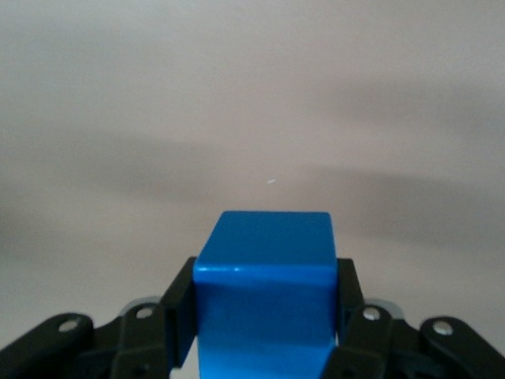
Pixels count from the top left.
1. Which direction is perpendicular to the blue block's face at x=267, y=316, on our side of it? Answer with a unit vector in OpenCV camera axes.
[-0.11, 0.23, -0.97]
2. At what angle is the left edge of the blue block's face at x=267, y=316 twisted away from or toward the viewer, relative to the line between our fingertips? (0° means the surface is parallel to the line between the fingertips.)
0°
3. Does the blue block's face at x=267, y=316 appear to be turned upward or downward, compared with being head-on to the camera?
down
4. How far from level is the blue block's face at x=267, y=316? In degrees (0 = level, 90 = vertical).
10°
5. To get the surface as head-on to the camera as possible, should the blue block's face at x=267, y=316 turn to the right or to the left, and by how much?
turn it 4° right
